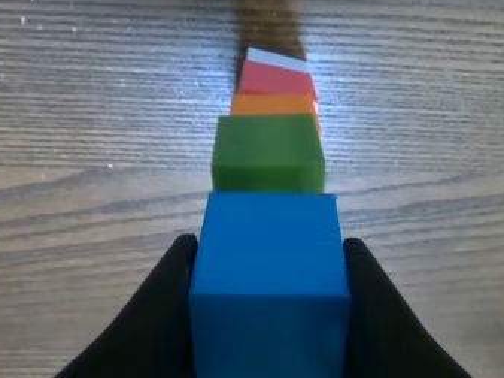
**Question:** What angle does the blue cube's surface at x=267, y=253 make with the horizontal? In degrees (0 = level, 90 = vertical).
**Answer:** 82 degrees

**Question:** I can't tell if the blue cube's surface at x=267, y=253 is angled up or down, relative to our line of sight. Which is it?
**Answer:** Up

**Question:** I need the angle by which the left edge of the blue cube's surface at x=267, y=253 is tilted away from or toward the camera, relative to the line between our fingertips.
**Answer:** Away by 1 degree

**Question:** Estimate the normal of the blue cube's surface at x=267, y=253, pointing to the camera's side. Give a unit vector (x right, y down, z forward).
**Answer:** x=-0.01, y=-0.76, z=-0.65

